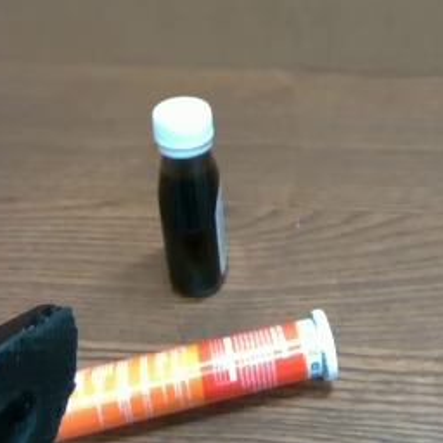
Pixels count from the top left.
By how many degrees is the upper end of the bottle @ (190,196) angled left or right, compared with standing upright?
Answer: right by 1 deg
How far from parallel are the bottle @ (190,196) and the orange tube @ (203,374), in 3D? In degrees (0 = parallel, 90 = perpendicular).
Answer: 86 deg
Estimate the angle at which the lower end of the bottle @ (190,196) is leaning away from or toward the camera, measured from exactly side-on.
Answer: away by 29 deg
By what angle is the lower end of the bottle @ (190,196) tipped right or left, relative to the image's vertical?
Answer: right by 6 deg
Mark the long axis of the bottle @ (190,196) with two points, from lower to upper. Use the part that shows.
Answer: (200,297) and (181,97)
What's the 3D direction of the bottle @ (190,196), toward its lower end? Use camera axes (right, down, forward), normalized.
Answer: [0.07, 0.85, 0.52]
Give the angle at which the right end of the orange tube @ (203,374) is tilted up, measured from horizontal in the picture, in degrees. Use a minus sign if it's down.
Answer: 15
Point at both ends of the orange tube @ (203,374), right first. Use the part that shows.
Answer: (333,340) and (54,412)
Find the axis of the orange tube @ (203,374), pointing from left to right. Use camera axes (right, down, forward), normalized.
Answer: [0.98, -0.18, 0.02]
